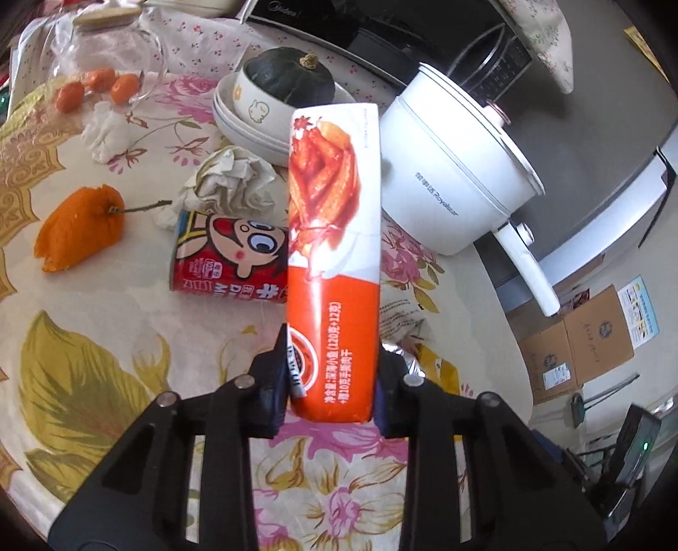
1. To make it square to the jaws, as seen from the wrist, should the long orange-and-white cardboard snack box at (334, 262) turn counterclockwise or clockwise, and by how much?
turn it clockwise by 1°
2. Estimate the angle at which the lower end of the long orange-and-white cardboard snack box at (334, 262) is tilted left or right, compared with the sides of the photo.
right by 1°
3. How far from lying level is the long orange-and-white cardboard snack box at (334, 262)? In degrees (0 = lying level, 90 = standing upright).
30°
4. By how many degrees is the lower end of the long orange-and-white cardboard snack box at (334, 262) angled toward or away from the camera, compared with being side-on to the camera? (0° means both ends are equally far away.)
away by 2°
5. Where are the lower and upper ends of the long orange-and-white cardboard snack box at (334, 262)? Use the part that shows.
(335, 422) and (330, 102)
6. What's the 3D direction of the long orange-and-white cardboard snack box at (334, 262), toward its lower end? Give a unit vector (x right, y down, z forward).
[0.01, 1.00, 0.07]
